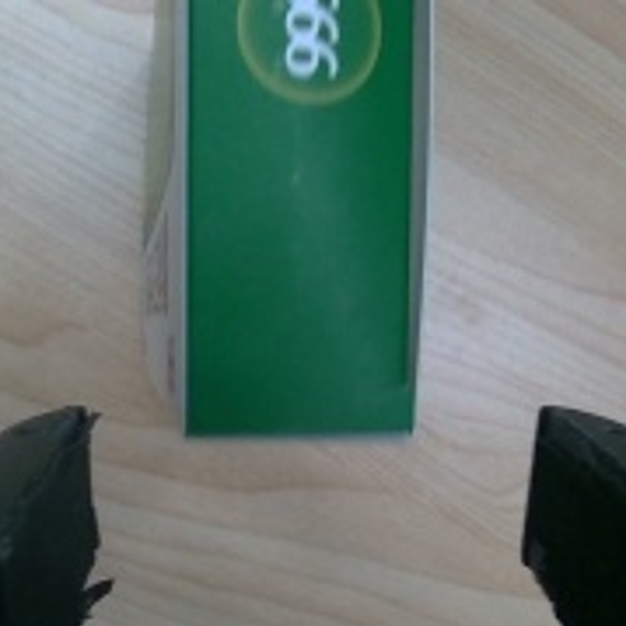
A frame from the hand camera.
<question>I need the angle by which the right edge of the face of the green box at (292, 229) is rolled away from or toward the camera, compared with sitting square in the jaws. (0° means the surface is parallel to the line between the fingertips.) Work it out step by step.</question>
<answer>Normal (right, down, forward): x=0.13, y=0.02, z=-0.99
Line between the fingertips: x=1.00, y=0.01, z=0.09
Result: Away from the camera by 2°</answer>
